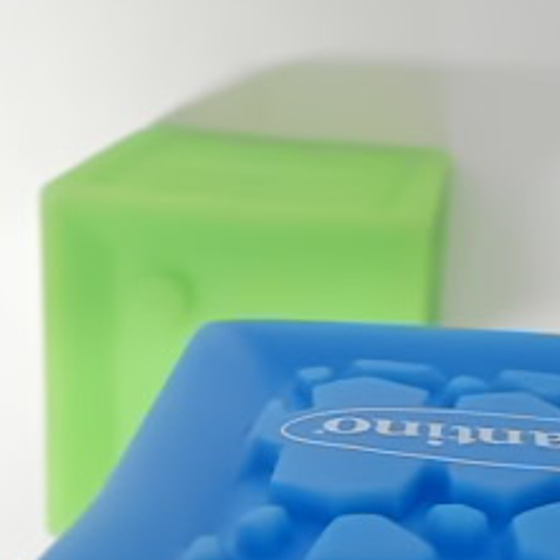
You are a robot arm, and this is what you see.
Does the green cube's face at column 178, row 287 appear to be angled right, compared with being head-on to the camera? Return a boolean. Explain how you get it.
Normal (right, down, forward): [-0.18, 0.26, -0.95]
Result: false
